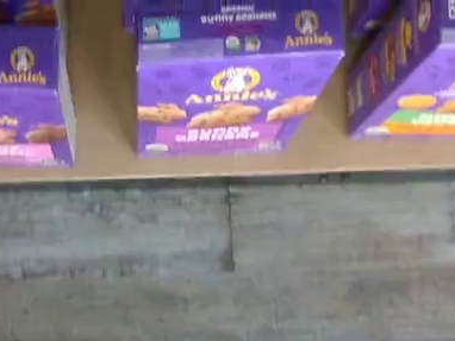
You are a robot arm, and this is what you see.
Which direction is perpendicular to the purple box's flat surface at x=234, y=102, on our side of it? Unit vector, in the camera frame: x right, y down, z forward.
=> (0.07, 0.95, -0.29)
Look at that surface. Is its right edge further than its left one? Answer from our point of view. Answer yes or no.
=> Yes
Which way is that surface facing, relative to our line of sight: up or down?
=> Down
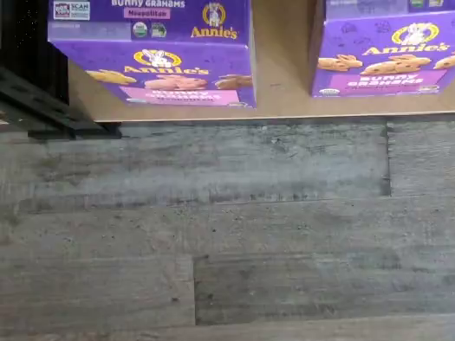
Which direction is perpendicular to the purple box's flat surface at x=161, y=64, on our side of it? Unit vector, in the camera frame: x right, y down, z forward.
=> (-0.02, 0.99, -0.11)
